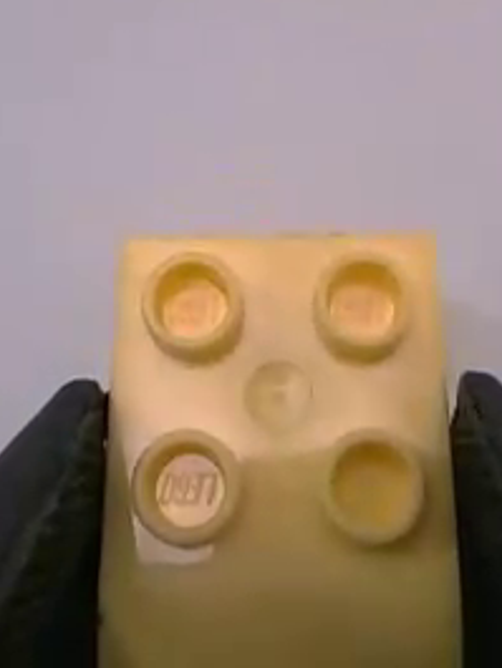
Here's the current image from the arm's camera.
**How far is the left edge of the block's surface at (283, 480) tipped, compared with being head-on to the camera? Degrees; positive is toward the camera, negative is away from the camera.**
2

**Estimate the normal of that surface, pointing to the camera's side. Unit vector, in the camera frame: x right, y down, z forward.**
[0.00, -0.23, -0.97]

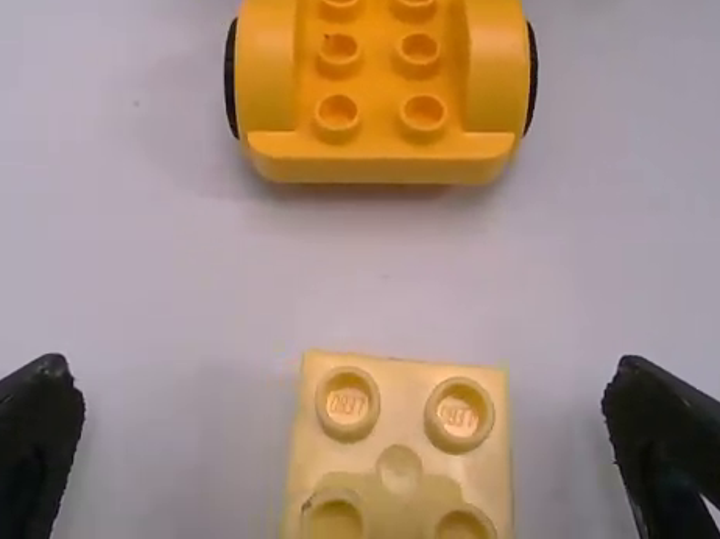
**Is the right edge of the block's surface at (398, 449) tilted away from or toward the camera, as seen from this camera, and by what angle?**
4 degrees away from the camera

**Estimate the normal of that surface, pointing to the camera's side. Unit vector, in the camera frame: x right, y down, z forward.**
[0.02, -0.44, -0.90]

